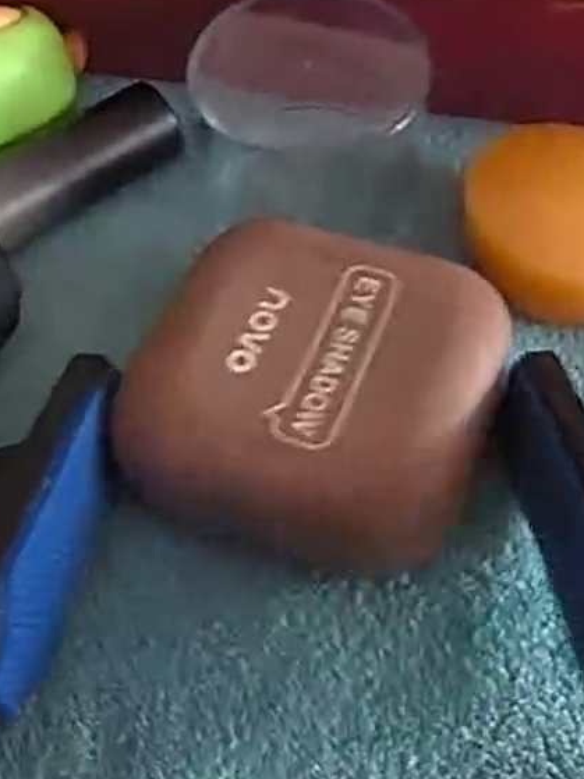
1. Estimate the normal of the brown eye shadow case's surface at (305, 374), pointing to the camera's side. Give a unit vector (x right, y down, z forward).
(-0.07, -0.53, -0.84)
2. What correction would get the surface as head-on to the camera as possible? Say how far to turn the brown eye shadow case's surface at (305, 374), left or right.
Turn it right by 4 deg
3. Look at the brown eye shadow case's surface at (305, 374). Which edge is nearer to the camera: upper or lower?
Lower
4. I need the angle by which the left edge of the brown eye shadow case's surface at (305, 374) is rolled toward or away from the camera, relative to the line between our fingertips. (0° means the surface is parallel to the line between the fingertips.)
Away by 3 deg
